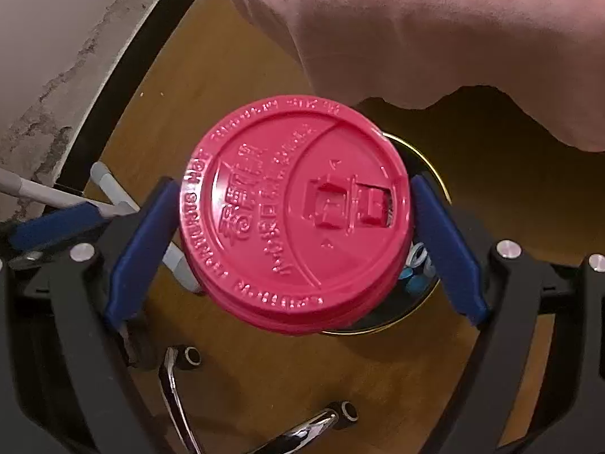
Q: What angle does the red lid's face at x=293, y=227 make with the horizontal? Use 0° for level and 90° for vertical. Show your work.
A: Normal (right, down, forward): (0.04, -0.38, -0.93)
Up: (-0.38, -0.06, -0.92)
Result: 30°
